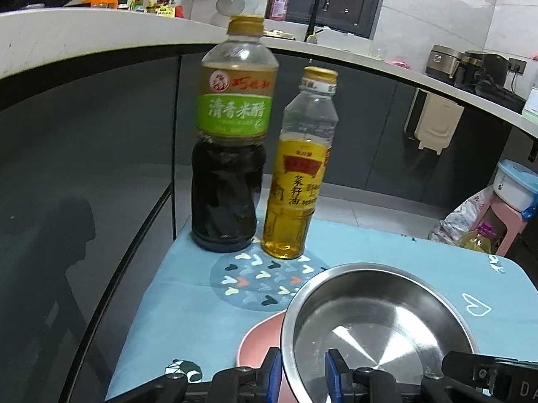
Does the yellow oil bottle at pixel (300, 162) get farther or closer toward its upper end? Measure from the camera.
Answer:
closer
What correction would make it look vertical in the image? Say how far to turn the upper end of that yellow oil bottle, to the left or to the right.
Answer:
turn it 14 degrees to the left
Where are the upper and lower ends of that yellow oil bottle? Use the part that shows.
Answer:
(324, 68) and (277, 258)
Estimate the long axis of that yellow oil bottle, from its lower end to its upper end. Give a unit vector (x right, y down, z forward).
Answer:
x=0.17, y=-0.89, z=-0.42
